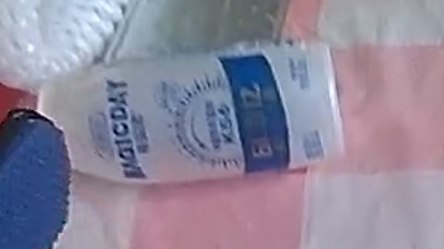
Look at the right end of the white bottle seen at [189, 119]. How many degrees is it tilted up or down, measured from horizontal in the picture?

Up by 7°.

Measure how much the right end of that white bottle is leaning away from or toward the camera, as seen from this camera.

Toward by 12°.

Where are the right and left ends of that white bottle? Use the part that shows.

[338, 99] and [41, 134]

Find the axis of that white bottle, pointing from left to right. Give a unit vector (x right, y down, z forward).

(0.98, -0.14, -0.16)

